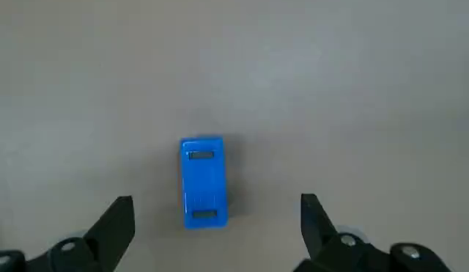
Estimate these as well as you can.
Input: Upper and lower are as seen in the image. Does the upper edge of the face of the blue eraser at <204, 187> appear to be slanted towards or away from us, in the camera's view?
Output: Towards.
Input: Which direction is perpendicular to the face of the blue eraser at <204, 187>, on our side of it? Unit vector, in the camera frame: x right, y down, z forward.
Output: x=0.04, y=0.11, z=-0.99
